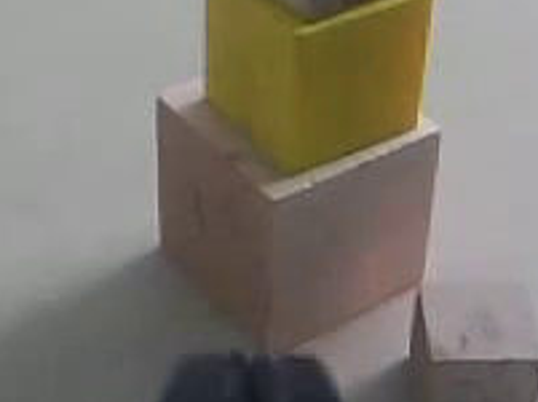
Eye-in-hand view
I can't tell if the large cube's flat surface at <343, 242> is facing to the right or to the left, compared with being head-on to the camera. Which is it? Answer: Right.
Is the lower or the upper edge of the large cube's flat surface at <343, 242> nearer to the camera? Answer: Upper.
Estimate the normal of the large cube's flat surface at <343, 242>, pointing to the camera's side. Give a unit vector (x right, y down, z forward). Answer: [0.57, 0.51, -0.64]
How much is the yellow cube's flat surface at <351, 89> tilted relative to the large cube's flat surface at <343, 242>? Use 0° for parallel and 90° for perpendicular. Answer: 3 degrees.
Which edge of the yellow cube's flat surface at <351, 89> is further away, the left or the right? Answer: Right.
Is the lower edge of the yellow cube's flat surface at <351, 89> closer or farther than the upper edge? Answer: Farther.
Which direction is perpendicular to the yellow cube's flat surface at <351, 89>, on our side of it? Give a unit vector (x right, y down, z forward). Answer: [0.53, 0.54, -0.65]
